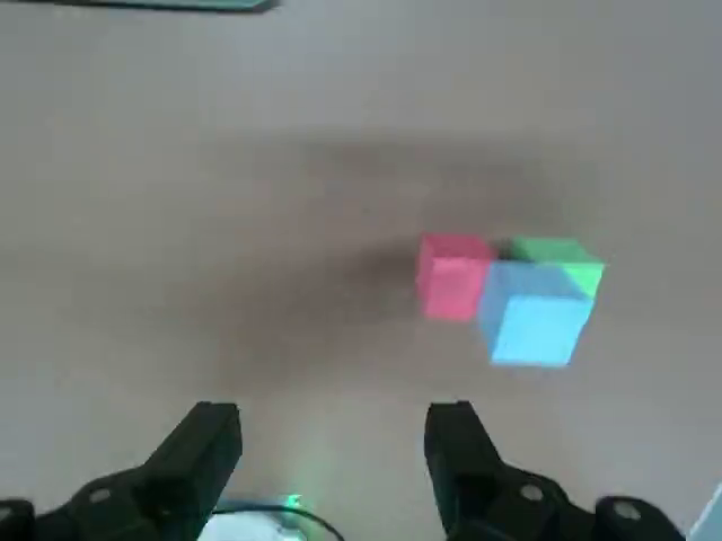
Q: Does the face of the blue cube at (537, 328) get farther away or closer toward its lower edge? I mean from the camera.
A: Farther away.
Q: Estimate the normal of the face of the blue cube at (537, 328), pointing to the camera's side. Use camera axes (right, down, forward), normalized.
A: (0.01, 0.41, -0.91)
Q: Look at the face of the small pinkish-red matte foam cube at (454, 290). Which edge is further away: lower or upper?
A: Lower.
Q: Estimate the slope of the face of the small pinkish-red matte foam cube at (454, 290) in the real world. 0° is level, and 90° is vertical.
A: 2°.
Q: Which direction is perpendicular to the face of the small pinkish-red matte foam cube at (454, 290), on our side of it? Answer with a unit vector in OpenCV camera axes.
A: (0.06, 0.43, -0.90)
